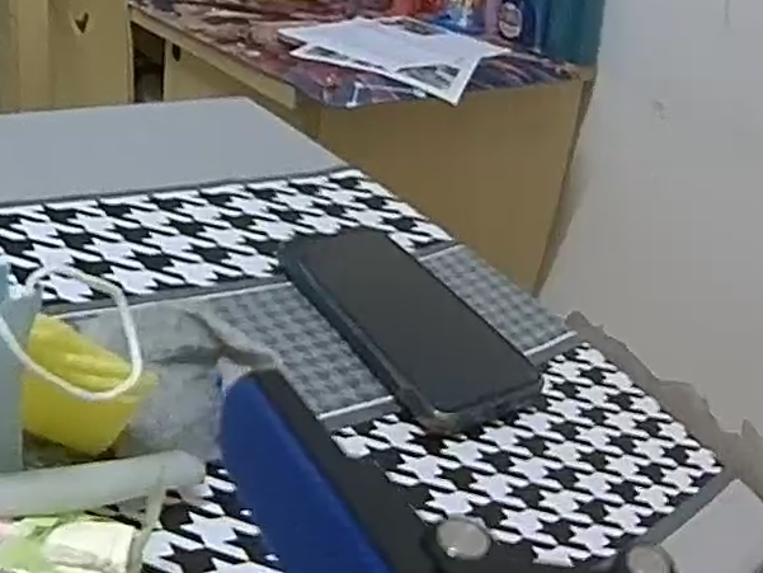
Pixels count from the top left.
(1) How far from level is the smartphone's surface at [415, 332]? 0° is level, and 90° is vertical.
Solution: 3°
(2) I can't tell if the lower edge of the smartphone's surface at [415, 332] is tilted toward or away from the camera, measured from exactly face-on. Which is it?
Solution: toward
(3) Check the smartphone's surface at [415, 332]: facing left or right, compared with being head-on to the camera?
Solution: right
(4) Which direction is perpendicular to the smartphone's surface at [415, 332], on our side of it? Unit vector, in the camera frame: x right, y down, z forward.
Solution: (0.18, -0.85, -0.50)
